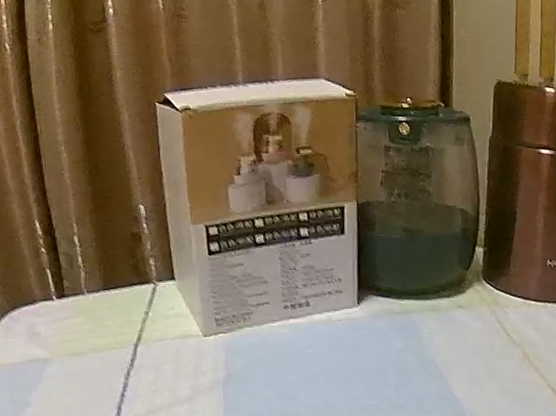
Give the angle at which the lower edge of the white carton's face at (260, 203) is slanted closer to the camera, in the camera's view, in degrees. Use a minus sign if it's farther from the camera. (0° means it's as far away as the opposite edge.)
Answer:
-12
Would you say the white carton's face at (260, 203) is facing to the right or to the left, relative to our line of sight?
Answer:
right
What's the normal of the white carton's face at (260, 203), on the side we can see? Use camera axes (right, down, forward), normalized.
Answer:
[0.29, 0.21, -0.94]
